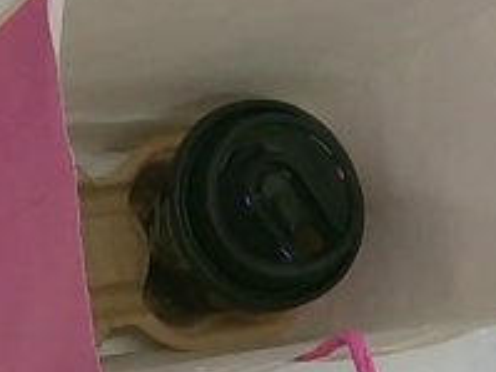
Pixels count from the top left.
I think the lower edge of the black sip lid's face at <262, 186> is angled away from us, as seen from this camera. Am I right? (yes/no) No
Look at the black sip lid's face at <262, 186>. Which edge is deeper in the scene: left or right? Right
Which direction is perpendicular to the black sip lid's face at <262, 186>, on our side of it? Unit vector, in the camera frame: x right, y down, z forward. [0.40, -0.25, -0.88]
